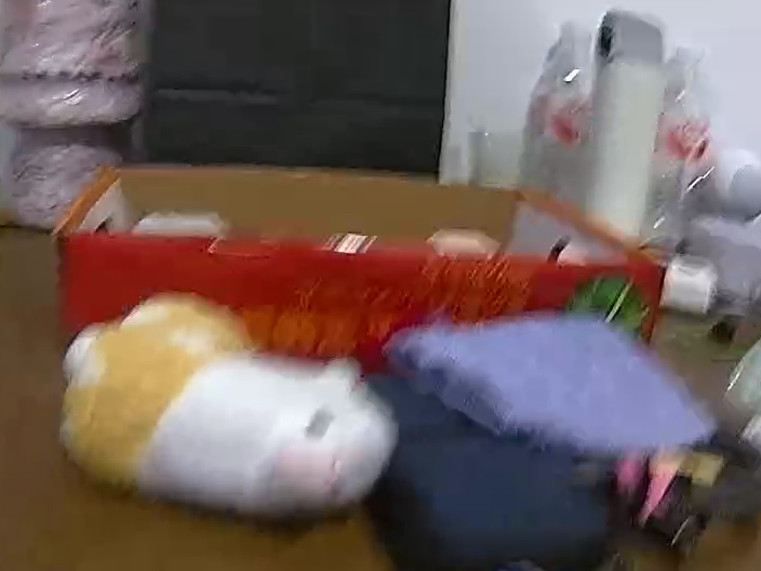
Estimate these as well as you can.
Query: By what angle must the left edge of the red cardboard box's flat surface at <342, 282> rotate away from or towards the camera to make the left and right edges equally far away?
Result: Turn it away from the camera by 10 deg
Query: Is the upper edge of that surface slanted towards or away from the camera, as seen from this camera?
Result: Towards
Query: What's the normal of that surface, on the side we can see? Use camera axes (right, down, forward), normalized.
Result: [0.21, 0.31, -0.93]
